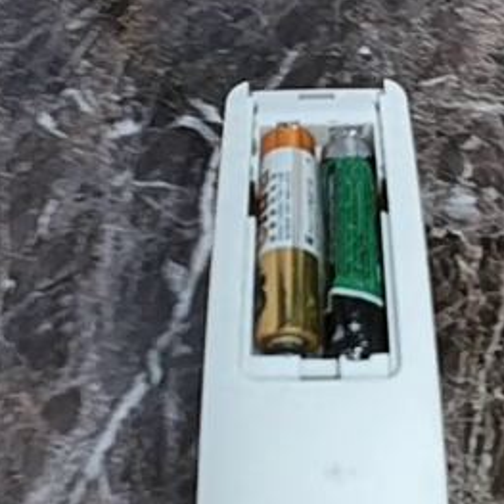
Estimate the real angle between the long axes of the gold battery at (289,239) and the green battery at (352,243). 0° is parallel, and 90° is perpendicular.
2°
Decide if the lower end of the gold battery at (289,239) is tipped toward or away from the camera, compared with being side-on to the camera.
toward
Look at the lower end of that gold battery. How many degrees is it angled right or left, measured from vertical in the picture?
right by 1°
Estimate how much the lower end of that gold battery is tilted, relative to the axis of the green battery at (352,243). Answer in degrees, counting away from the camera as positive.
1
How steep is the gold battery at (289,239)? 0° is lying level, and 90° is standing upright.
4°
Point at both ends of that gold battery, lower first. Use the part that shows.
(291,353) and (288,125)
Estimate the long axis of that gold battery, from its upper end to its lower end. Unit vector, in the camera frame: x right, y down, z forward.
x=-0.02, y=0.86, z=-0.52
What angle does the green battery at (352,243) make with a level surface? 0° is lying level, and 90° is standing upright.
5°
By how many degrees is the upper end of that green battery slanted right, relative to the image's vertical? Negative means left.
-2
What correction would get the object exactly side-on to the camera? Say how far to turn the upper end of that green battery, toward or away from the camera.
turn it toward the camera by 34°
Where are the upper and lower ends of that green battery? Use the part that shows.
(348,128) and (356,357)
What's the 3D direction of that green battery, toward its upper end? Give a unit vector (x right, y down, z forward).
x=0.05, y=-0.85, z=0.53
